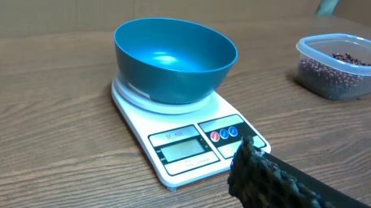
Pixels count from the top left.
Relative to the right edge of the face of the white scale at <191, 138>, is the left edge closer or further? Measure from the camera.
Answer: Closer.
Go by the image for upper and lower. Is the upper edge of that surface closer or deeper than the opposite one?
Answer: Deeper.
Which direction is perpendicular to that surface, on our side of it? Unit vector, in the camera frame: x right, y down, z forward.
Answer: [0.27, -0.72, -0.64]
